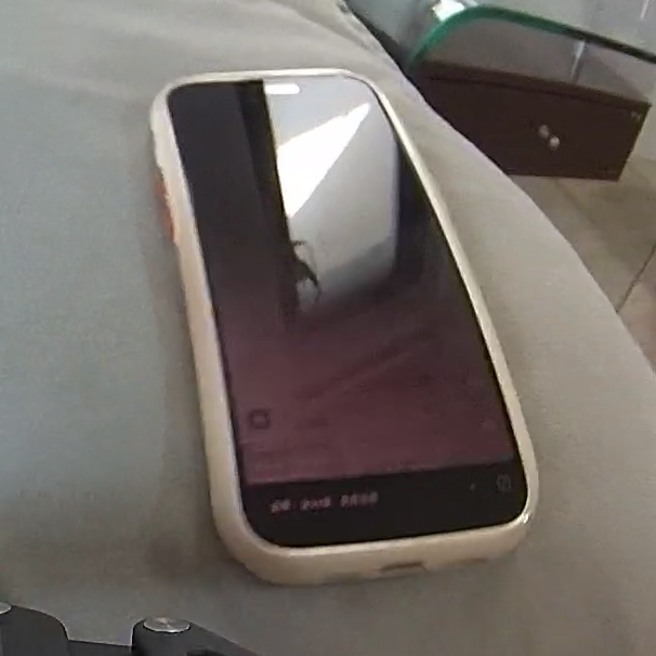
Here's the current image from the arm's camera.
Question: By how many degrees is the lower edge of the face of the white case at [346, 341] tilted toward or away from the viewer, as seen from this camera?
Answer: toward by 36°

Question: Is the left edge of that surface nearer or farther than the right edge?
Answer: nearer

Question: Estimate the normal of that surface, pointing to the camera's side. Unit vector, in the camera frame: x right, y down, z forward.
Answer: (0.16, -0.59, -0.79)

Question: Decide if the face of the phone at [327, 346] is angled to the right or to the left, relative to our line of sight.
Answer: right

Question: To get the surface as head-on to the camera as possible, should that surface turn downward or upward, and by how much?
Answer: turn it down by 35°

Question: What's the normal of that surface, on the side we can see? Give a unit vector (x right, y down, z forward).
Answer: (0.16, -0.59, -0.79)

